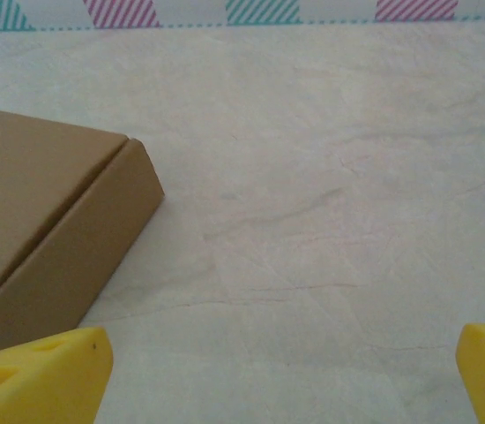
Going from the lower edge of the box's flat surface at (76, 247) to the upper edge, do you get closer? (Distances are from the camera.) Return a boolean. true
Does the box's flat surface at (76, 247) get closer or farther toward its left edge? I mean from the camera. closer
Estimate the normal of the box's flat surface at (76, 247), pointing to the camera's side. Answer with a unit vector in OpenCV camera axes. (0.92, 0.19, -0.34)
